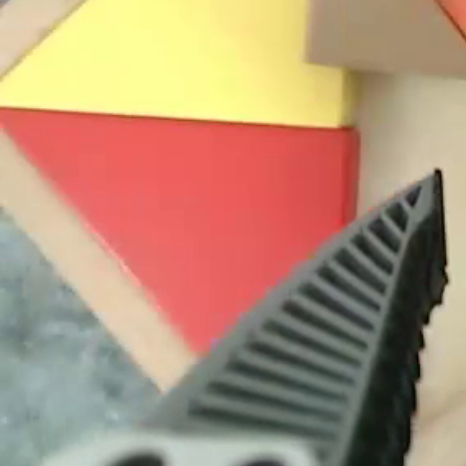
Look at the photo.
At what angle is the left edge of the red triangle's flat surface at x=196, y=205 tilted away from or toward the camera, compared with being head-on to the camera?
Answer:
25 degrees away
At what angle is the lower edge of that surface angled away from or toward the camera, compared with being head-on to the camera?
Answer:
9 degrees away
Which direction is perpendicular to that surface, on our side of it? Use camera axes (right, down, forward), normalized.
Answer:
(-0.38, 0.18, -0.91)
